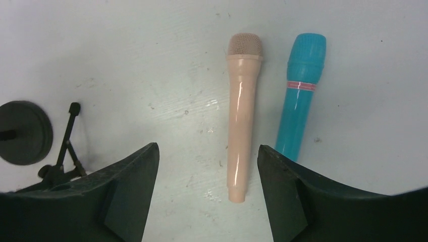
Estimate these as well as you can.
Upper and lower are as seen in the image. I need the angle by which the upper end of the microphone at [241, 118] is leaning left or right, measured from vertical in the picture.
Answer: Right by 3°
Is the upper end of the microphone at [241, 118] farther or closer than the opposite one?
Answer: Closer
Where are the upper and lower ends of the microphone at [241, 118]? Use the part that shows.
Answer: [245, 33] and [236, 202]
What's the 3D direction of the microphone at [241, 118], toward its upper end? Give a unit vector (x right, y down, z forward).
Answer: x=0.03, y=-0.98, z=-0.18
